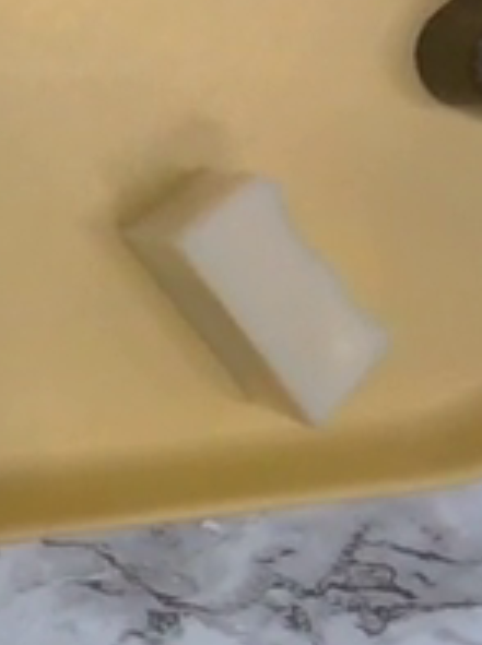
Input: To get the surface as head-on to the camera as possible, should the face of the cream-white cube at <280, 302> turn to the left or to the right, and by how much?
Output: turn it to the left by 25 deg
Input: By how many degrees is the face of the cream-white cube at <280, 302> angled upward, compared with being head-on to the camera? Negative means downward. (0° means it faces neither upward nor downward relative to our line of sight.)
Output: -7
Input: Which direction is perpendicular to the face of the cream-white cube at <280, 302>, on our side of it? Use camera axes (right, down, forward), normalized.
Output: (0.40, 0.11, -0.91)
